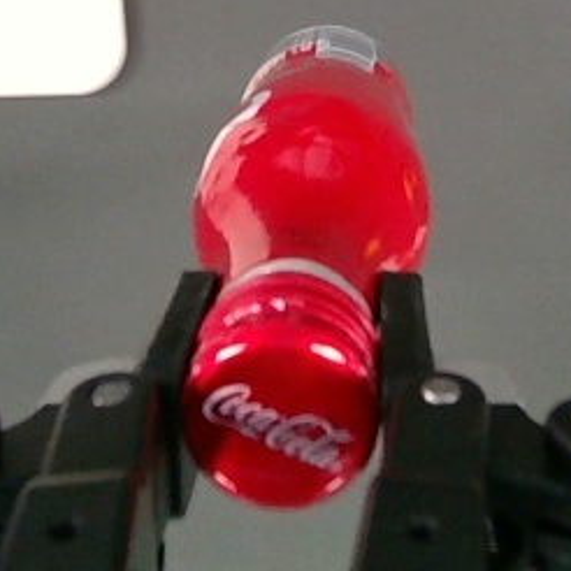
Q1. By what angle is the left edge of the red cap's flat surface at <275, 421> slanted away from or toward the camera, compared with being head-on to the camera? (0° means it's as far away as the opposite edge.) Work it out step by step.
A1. Normal (right, down, forward): (-0.05, 0.52, -0.86)
Result: 4 deg away.

